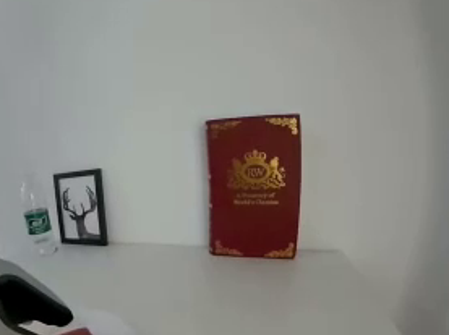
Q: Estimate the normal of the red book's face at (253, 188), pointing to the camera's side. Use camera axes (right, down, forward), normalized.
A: [-0.07, 0.06, -1.00]
